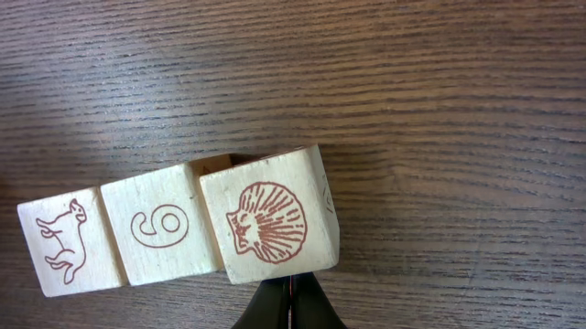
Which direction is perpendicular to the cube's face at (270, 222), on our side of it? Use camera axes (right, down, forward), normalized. (-0.15, 0.13, -0.98)
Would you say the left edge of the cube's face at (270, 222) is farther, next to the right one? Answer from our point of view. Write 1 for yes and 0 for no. 1
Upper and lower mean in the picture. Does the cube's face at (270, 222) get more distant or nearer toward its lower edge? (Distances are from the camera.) More distant
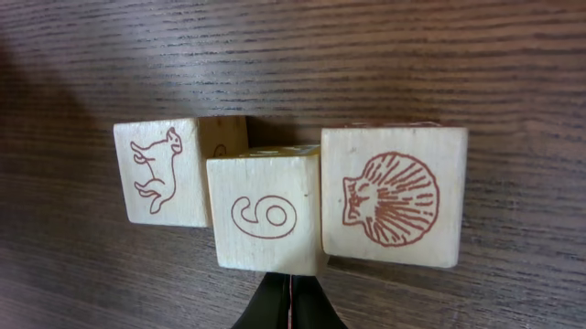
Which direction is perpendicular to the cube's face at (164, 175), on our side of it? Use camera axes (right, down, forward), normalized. (-0.30, 0.20, -0.93)
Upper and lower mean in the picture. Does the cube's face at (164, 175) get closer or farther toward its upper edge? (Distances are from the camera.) Closer
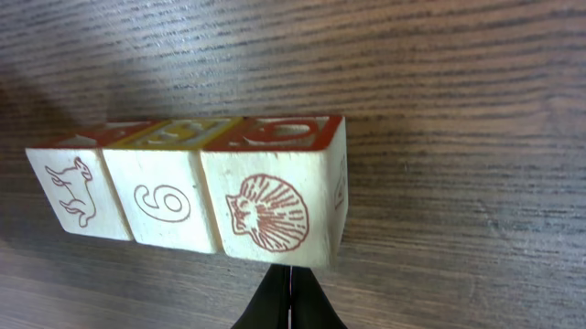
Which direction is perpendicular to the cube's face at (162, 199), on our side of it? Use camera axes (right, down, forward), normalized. (-0.28, 0.40, -0.87)
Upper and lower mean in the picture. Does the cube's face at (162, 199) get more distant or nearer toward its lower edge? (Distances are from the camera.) More distant
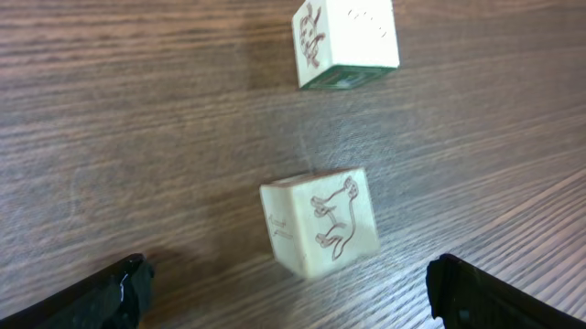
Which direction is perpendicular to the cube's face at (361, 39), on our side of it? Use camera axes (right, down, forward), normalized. (0.39, -0.04, -0.92)
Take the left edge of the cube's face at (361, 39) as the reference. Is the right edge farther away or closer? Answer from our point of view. Farther away
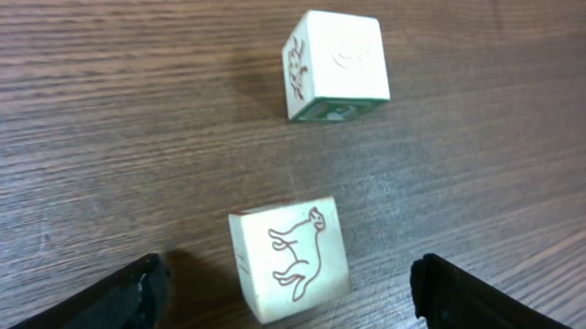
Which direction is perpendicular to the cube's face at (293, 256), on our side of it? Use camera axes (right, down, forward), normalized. (0.29, -0.14, -0.95)
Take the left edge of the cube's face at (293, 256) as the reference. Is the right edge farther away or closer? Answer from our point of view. Farther away
